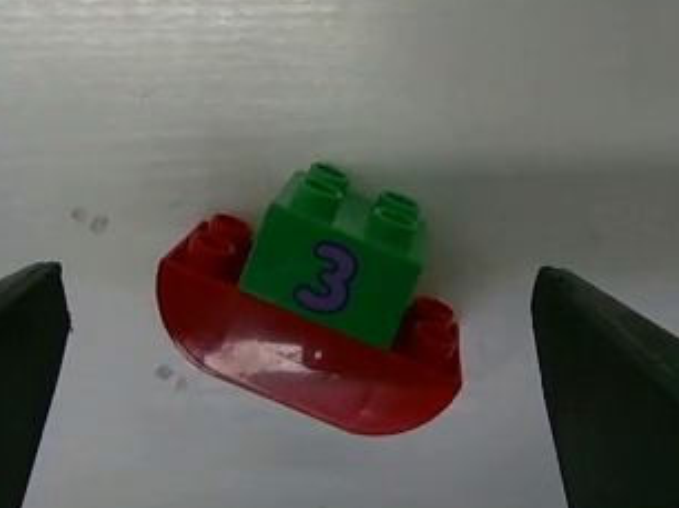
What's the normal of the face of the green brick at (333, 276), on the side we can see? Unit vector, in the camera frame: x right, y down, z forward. x=-0.10, y=0.22, z=-0.97
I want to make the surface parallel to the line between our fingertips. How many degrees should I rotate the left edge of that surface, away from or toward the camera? Turn it toward the camera by 6°
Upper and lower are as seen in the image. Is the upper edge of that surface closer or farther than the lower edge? Closer
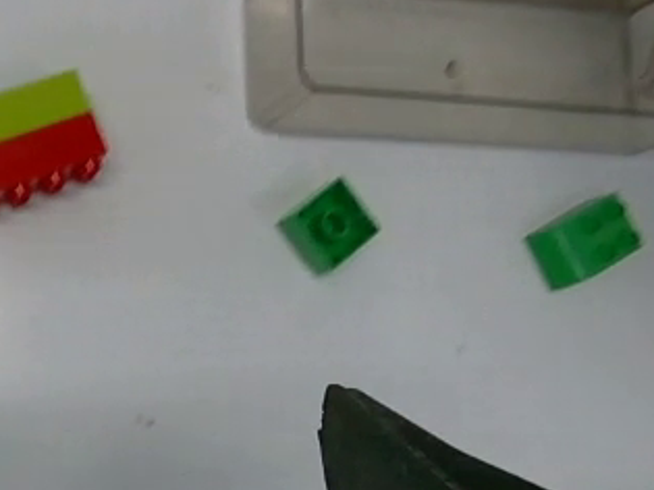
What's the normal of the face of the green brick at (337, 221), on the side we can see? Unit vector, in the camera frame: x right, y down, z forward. x=0.36, y=-0.12, z=-0.93
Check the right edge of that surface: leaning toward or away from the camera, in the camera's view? Away from the camera
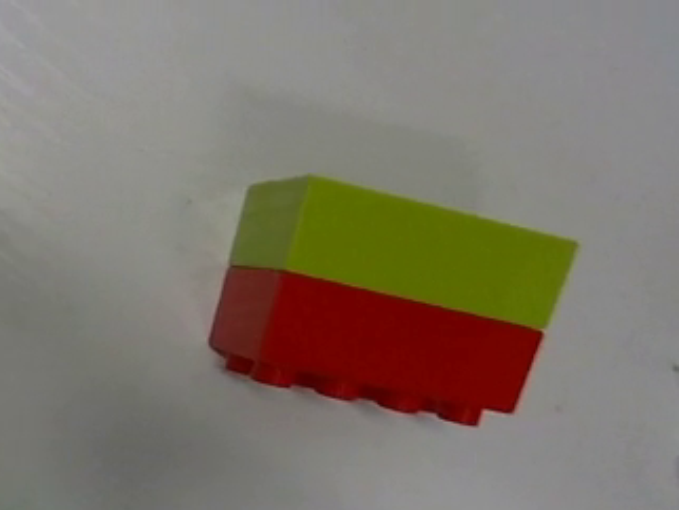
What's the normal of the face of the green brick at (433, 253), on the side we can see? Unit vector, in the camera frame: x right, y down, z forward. x=0.46, y=0.03, z=-0.89
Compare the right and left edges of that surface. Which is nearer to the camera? The left edge
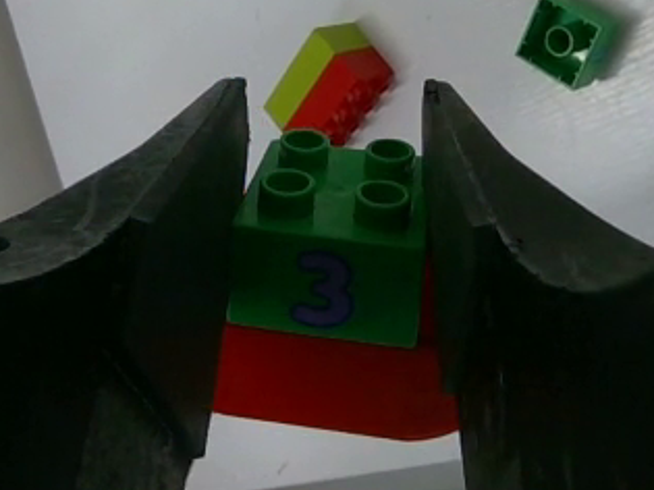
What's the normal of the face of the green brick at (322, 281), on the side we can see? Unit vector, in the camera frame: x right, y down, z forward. x=-0.10, y=0.58, z=-0.81
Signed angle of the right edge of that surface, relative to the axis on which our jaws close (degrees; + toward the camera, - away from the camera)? 3
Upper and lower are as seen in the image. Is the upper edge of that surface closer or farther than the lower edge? Closer
